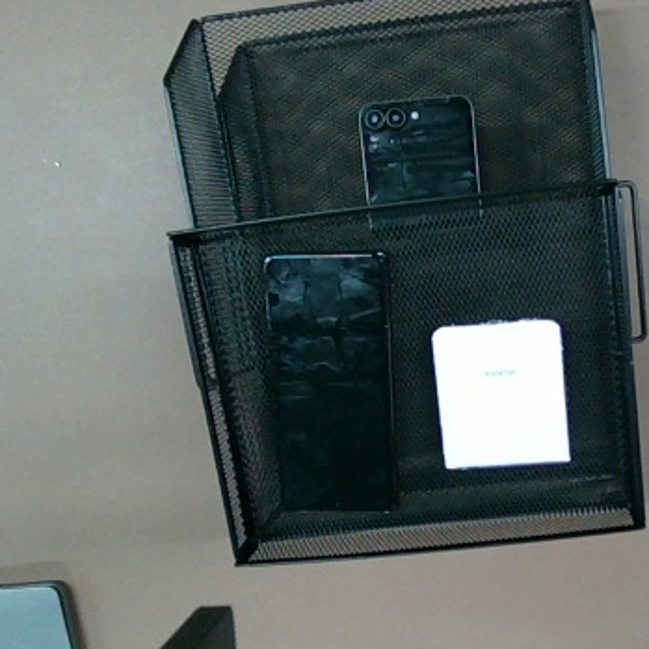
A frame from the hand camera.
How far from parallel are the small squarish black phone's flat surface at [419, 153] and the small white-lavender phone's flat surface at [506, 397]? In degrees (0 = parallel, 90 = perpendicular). 2 degrees
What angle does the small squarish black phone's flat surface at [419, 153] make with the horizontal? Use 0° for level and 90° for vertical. 1 degree
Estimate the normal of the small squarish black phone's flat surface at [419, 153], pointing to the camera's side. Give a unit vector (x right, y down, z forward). [-0.26, 0.11, -0.96]
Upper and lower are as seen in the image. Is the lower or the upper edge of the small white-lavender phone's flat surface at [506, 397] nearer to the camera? upper
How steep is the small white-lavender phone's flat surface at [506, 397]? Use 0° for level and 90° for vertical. 2 degrees
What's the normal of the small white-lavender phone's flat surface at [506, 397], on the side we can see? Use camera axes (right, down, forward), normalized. [-0.30, 0.13, -0.95]
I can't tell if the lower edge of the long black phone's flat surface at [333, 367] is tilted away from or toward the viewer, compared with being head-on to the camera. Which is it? away
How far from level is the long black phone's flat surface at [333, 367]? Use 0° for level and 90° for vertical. 2 degrees
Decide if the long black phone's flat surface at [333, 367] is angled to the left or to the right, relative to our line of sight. left
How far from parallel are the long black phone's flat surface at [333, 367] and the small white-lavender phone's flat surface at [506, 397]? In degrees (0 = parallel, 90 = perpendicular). 1 degree
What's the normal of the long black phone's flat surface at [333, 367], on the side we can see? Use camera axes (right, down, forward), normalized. [-0.30, 0.14, -0.94]
